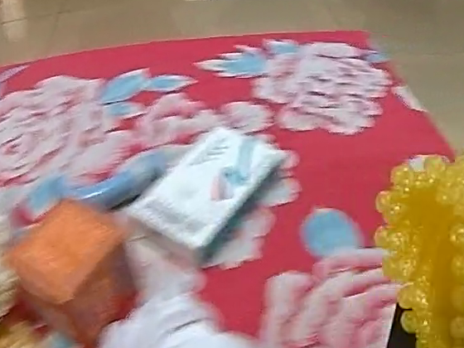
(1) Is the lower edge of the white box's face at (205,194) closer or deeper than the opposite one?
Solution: Closer
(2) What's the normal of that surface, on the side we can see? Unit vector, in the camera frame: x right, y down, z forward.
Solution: x=0.01, y=-0.72, z=-0.69
